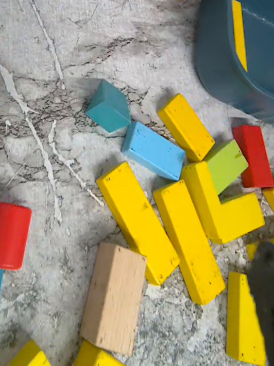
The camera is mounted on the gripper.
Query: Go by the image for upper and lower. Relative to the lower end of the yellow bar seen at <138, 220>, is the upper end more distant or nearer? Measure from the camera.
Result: Nearer
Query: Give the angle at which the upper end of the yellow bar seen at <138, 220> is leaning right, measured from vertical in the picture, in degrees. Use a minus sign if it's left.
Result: -31
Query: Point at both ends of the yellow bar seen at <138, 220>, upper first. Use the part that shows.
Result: <108, 171> and <171, 276>
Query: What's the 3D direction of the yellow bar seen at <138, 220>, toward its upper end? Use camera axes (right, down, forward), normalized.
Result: (-0.53, -0.81, -0.26)
